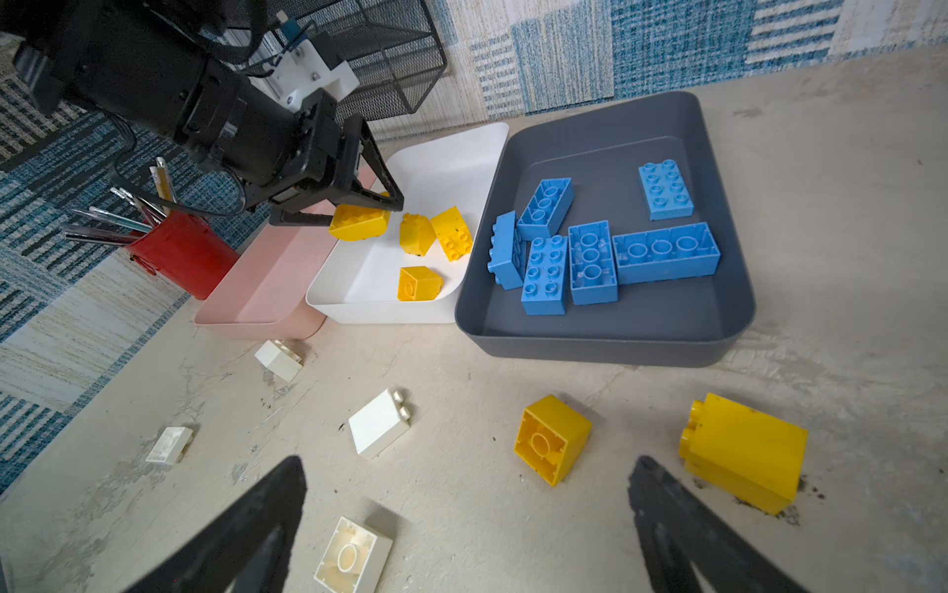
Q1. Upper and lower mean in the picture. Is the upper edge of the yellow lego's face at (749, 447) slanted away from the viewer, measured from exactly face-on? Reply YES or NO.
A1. YES

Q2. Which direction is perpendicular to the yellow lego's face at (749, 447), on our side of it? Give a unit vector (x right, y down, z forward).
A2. (-0.36, -0.60, -0.71)

